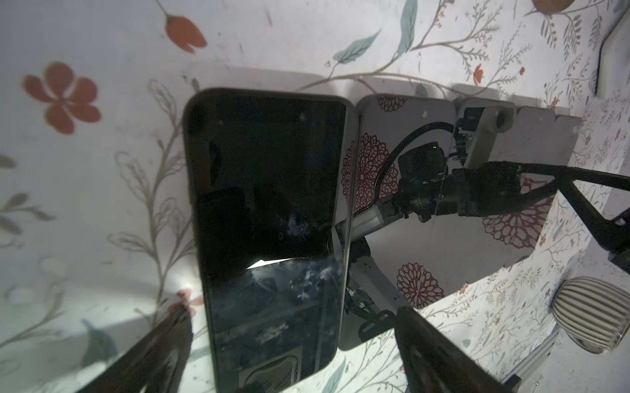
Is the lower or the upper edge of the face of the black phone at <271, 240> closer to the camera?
The upper edge
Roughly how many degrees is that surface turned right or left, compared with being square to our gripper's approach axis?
25 deg right
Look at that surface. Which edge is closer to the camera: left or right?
The left edge
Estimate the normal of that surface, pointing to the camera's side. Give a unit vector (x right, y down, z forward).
x=0.51, y=0.28, z=-0.82
